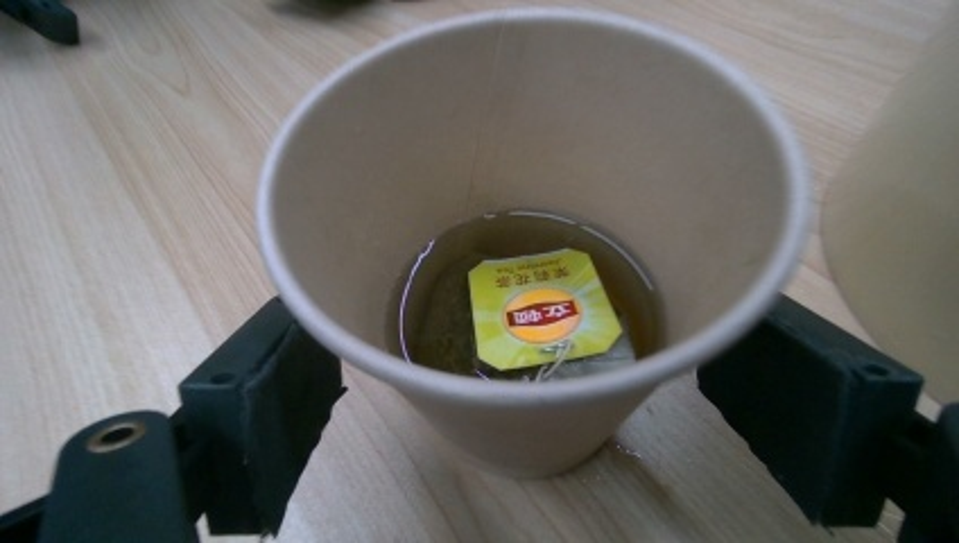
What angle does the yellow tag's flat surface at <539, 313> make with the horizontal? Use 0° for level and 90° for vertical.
3°.
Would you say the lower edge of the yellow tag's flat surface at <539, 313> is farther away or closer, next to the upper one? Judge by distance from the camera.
Closer.
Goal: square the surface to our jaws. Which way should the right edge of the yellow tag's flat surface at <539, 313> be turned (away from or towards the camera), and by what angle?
Turn it 8° away from the camera.
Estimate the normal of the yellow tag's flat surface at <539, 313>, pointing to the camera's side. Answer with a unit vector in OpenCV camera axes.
x=-0.13, y=-0.55, z=-0.82
